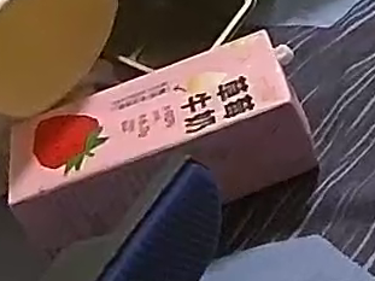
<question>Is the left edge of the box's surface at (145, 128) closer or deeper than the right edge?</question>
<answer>deeper</answer>
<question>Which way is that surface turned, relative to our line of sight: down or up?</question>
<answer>up</answer>
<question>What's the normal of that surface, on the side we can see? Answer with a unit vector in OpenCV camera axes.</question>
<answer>(-0.35, -0.68, -0.64)</answer>
